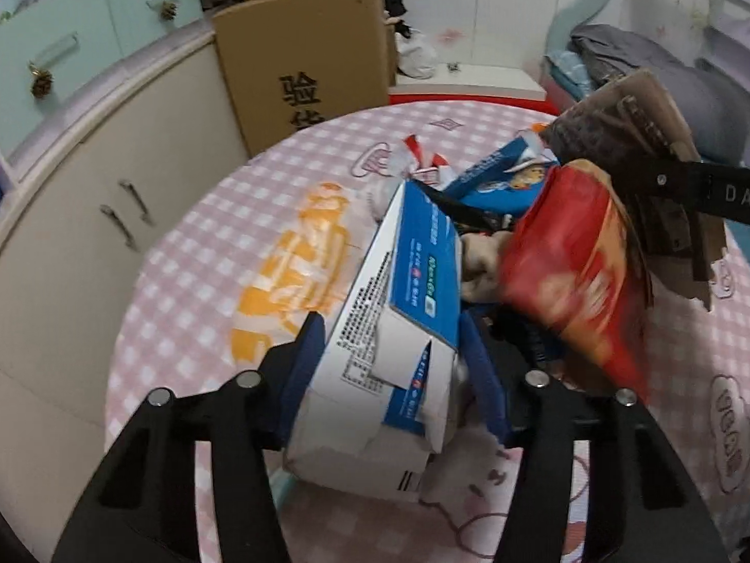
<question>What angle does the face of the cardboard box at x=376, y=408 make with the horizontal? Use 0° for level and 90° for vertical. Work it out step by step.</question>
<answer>Normal (right, down, forward): [0.47, -0.20, -0.86]
Up: [-0.08, -0.55, -0.83]
Result: 38 degrees</answer>
